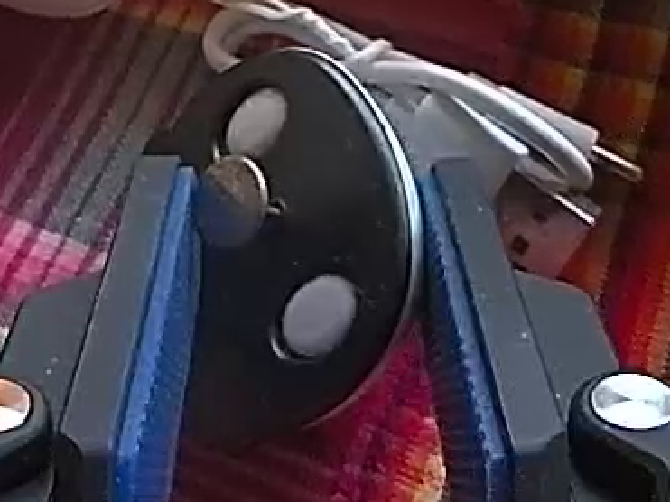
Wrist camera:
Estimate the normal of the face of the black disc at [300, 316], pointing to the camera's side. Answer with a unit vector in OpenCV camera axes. (-0.43, 0.07, -0.90)
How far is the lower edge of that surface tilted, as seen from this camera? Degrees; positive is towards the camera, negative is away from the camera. -8
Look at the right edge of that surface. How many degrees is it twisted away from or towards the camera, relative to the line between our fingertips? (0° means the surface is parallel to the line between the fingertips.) towards by 28°
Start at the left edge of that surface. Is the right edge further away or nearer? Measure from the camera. nearer
